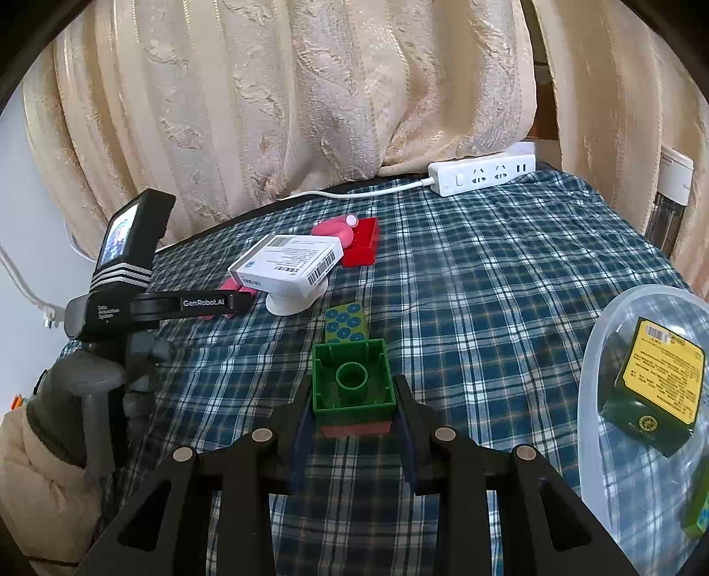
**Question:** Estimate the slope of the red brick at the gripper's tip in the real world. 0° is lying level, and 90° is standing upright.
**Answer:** 11°

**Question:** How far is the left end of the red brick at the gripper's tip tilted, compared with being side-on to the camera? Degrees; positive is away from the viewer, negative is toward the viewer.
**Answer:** 2

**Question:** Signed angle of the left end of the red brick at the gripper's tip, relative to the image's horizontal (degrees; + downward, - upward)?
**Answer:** 5

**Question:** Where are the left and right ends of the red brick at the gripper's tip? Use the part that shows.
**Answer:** (320, 433) and (391, 427)

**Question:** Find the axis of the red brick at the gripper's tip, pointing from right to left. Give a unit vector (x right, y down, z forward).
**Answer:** x=-1.00, y=0.09, z=-0.01

